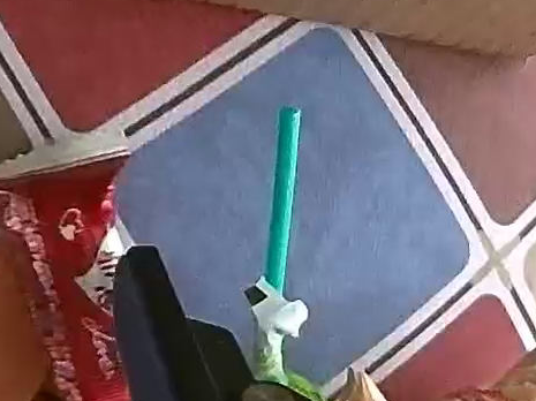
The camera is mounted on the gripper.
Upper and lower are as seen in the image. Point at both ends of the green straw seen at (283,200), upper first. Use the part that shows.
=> (289,106) and (272,294)
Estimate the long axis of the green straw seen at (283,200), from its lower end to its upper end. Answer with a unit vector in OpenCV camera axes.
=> x=0.07, y=-0.92, z=-0.38
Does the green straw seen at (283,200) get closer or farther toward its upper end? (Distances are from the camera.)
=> Closer.
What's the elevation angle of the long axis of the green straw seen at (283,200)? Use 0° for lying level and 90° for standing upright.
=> 28°.
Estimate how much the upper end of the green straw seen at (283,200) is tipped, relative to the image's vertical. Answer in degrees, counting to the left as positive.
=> -5
